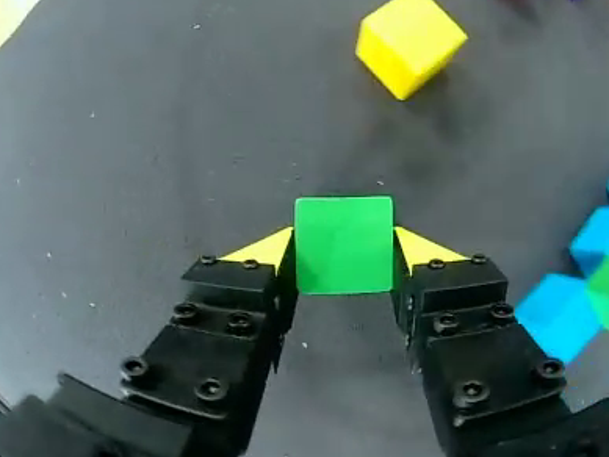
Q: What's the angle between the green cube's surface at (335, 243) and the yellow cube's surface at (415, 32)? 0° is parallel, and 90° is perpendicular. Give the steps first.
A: Normal (right, down, forward): x=-0.12, y=0.10, z=-0.99
Other normal: x=-0.07, y=0.11, z=-0.99
Result: 3°
